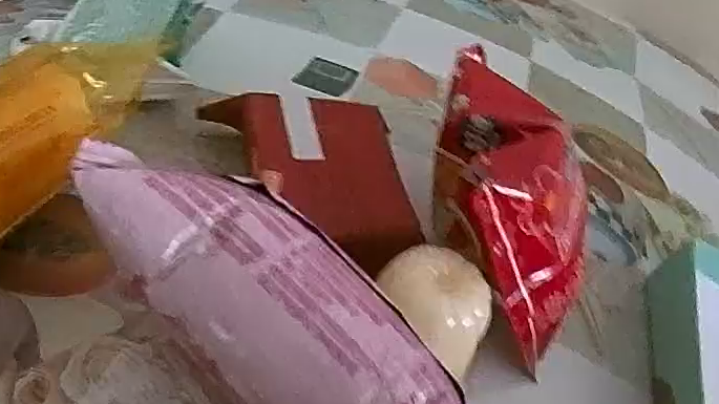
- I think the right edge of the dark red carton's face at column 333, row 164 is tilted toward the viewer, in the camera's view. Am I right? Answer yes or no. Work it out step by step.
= Normal (right, down, forward): (0.25, -0.66, -0.71)
Result: No
